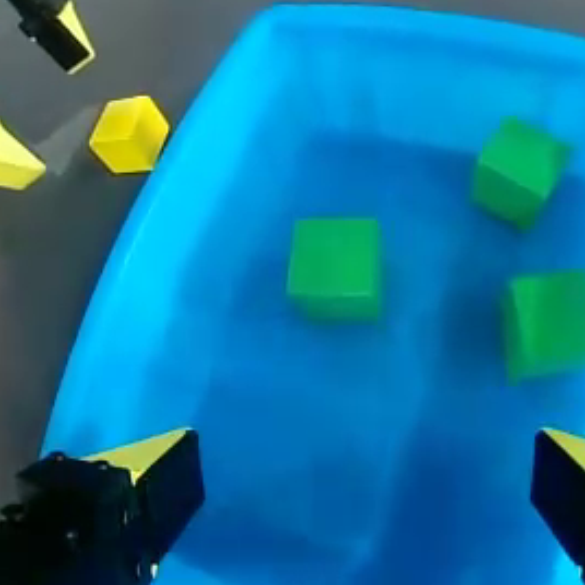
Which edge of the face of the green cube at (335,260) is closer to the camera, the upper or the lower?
Lower.
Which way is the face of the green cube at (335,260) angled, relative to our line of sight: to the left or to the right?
Left.
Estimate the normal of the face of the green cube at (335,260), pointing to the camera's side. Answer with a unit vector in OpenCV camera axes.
(-0.27, -0.30, -0.92)
